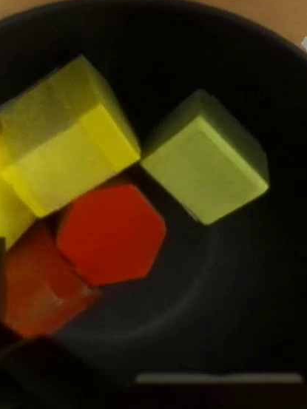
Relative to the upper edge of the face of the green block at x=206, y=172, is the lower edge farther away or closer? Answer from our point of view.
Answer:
farther away
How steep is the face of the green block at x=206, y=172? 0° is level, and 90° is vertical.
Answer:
30 degrees
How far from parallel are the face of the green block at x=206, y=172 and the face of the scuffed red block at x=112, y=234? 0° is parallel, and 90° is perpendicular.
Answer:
33 degrees
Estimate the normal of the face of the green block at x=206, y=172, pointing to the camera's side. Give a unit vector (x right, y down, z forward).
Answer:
x=-0.19, y=0.58, z=-0.79
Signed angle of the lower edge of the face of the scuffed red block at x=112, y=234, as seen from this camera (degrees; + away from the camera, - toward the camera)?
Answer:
23
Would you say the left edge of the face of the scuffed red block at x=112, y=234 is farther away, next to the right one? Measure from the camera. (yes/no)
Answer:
no
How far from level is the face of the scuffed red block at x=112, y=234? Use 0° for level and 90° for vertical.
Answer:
10 degrees
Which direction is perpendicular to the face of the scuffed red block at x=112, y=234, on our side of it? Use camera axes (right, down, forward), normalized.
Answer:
x=0.31, y=0.33, z=-0.89
